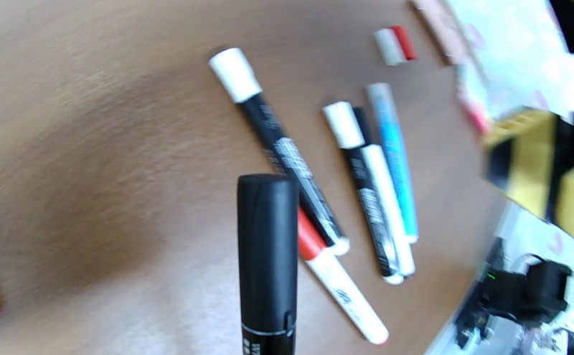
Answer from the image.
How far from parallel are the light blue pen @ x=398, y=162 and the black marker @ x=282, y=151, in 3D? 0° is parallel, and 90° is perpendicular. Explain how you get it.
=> Ends: upper x=376, y=83; lower x=412, y=242
Axis, lower to upper (right, down, forward): [-0.22, -0.97, 0.04]
Other ends: upper x=219, y=52; lower x=342, y=254
Other axis, lower to upper: [-0.51, -0.84, -0.18]
Result: 23 degrees
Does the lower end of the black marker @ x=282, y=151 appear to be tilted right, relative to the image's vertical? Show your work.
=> Ends: lower x=342, y=254; upper x=219, y=52
Result: Yep
